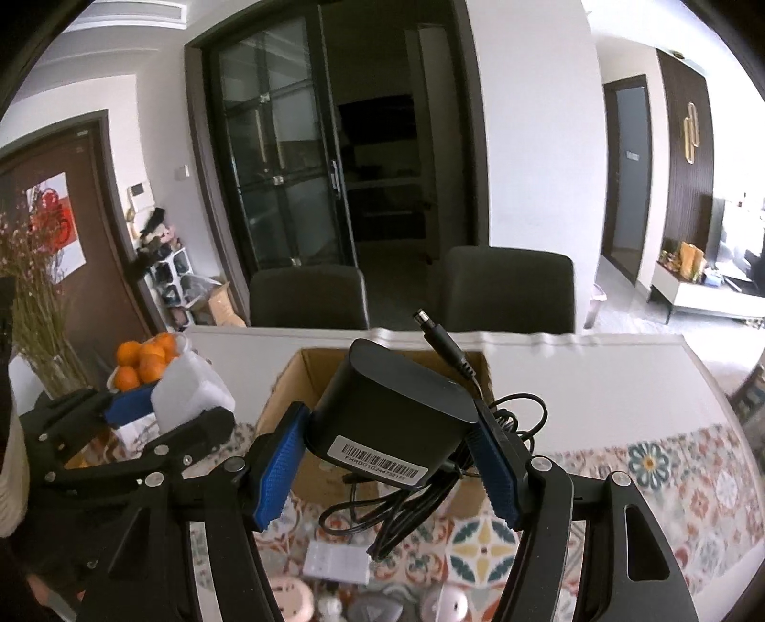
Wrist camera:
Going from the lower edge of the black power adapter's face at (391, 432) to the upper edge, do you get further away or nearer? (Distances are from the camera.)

nearer

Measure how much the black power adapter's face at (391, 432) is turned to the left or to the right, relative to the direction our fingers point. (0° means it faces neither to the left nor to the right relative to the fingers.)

2° left

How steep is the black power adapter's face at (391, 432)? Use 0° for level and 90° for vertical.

73°

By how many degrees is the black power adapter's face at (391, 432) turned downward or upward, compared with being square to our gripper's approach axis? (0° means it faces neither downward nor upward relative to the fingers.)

2° down

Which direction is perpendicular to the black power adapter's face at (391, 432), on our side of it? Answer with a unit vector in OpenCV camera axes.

x=-0.04, y=0.24, z=-0.97

